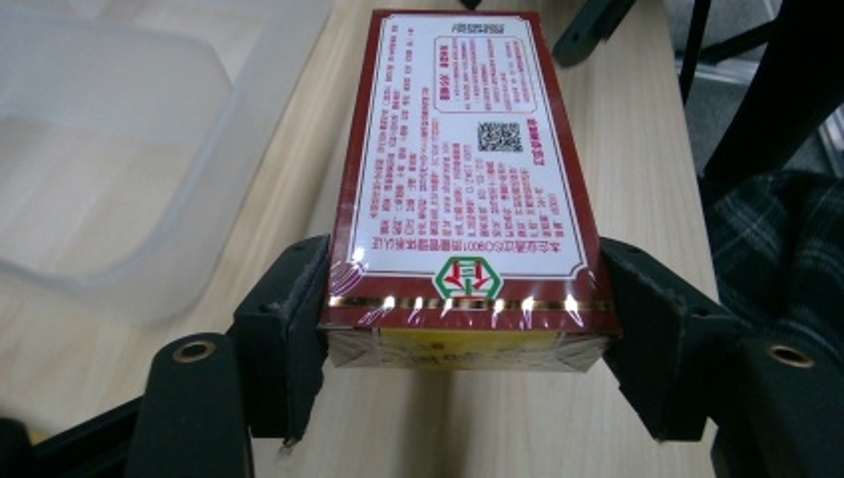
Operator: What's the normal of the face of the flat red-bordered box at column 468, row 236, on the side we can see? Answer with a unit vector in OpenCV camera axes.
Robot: x=0.00, y=-0.51, z=-0.86
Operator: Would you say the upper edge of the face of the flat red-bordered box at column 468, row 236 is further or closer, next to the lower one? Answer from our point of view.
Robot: further
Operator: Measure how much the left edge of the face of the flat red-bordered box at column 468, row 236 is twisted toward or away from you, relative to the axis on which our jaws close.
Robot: 0°
